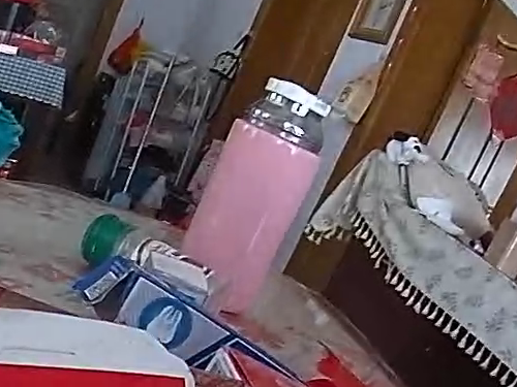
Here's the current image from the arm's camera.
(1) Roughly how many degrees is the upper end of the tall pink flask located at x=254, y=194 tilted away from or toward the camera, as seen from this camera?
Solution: toward by 4°
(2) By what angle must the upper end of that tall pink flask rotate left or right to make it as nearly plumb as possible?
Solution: turn it right by 3°
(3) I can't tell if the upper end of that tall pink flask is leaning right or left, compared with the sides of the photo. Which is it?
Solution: right
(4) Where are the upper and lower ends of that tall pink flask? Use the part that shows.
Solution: x=295, y=83 and x=211, y=306
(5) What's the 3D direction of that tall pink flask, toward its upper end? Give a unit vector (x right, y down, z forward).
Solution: (0.37, -0.93, -0.07)
